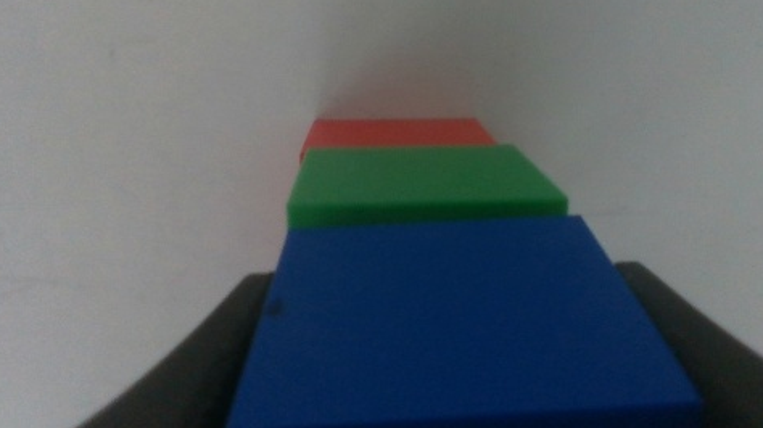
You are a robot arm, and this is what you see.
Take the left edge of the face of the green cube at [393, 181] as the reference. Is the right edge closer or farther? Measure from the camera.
Farther
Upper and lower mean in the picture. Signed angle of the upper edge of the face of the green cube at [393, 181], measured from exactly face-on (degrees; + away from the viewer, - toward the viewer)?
74
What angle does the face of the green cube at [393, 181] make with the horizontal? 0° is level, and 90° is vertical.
87°
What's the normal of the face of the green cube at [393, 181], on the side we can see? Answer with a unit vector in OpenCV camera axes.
[0.08, -0.95, -0.32]
